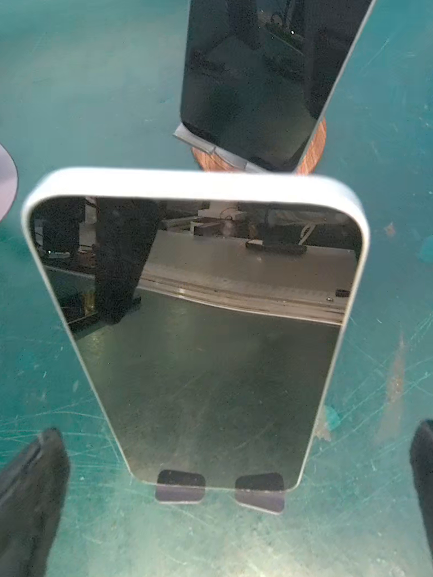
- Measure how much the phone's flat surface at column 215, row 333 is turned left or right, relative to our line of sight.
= 8 deg left.
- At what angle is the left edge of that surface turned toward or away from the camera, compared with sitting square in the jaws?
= 4 deg away from the camera.
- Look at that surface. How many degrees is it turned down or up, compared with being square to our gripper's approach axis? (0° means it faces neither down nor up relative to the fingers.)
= 13 deg down.
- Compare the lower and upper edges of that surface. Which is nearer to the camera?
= The upper edge.
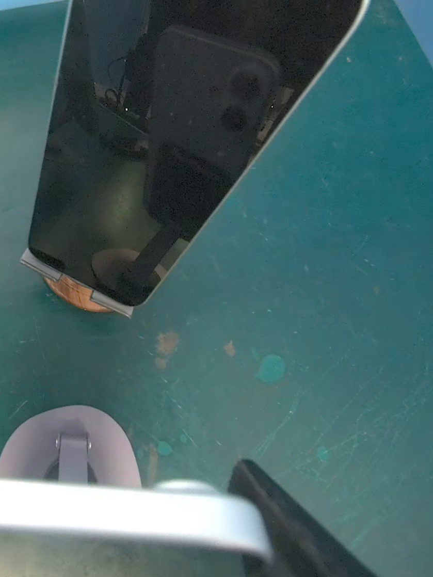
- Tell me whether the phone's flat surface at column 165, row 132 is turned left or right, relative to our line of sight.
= Left.
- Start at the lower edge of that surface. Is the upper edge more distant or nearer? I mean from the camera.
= Nearer.
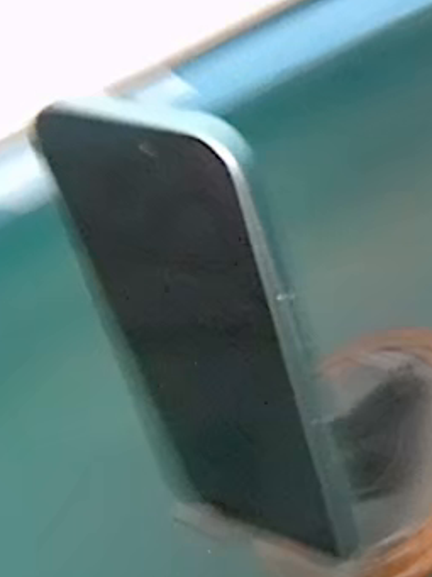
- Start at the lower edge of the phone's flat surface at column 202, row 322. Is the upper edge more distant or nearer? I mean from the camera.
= Nearer.
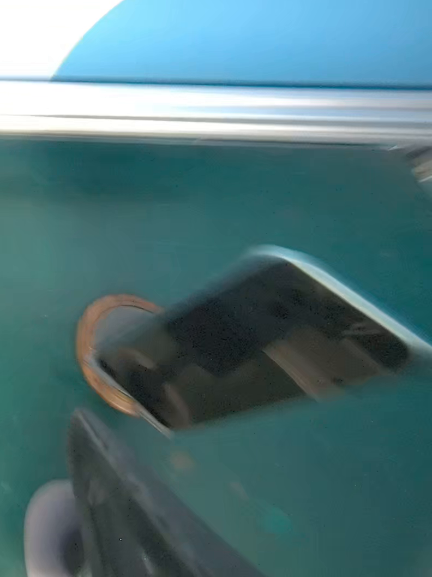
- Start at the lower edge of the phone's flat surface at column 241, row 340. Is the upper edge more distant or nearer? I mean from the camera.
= Nearer.
